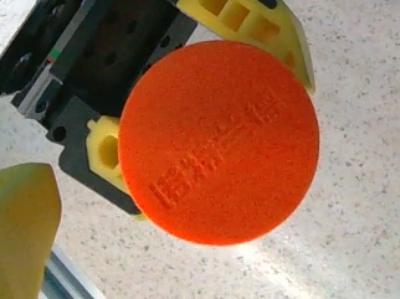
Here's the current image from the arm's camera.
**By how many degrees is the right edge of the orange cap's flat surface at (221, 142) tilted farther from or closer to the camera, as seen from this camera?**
Closer to the camera by 3°.

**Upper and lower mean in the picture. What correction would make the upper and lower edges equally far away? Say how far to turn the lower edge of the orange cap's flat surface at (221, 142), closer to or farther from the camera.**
Turn it closer to the camera by 8°.

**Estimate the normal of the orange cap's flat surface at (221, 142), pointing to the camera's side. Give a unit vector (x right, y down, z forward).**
(-0.10, 0.15, -0.98)

